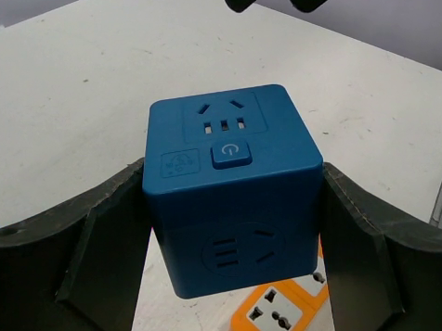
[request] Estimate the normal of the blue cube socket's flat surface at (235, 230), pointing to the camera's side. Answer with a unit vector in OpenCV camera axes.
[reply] [0.10, 0.60, -0.80]
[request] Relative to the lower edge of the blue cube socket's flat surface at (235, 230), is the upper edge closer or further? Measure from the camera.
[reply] closer
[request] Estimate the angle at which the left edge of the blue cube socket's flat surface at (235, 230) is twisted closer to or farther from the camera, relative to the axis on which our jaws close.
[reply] closer to the camera by 10°
